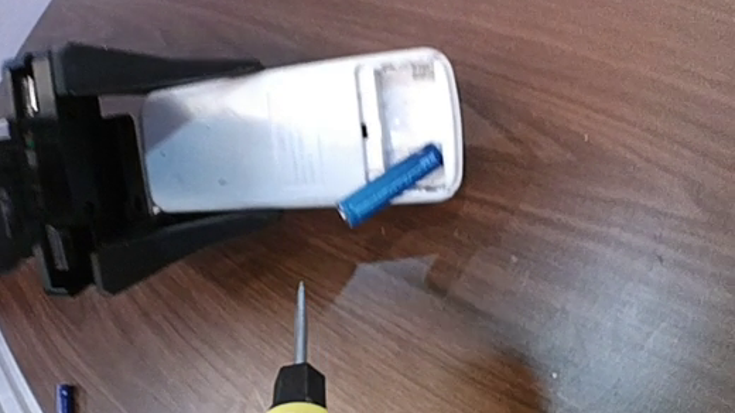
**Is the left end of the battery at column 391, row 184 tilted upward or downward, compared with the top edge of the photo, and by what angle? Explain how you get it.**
Ends: left column 343, row 218; right column 438, row 149
Result: Down by 36 deg.

